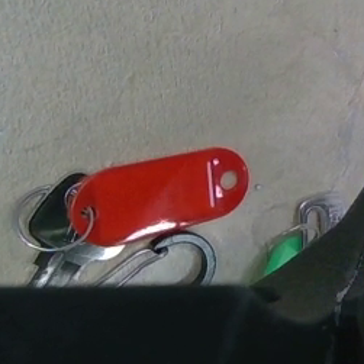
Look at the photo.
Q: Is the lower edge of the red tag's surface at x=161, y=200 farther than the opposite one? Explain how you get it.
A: Normal (right, down, forward): x=0.37, y=0.16, z=-0.92
Result: yes
